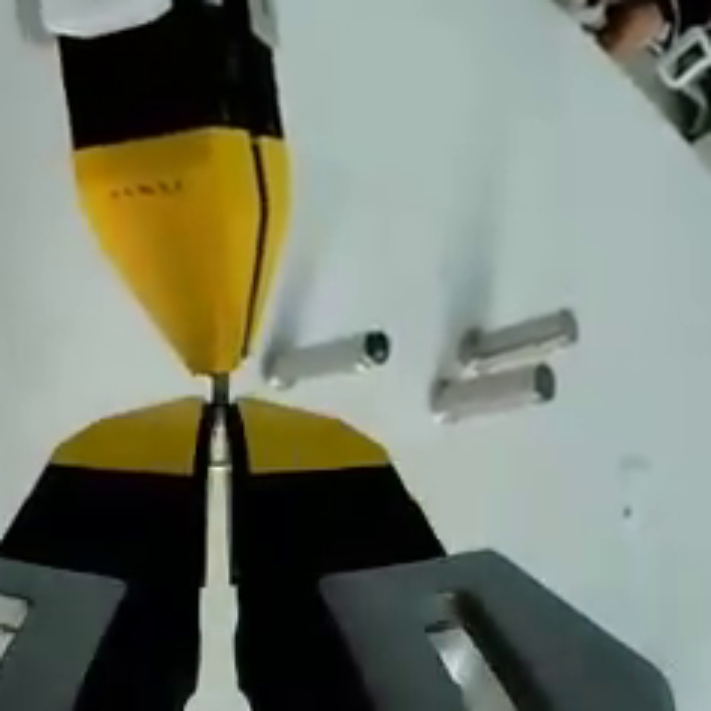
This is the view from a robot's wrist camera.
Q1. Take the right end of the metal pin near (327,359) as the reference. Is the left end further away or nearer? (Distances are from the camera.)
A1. Further away

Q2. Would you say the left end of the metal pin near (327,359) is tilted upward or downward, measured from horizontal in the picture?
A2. Down

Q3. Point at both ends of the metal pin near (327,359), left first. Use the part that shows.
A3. (262,371) and (390,344)

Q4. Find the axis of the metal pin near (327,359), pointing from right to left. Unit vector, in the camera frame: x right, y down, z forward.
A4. x=-0.64, y=0.13, z=0.76

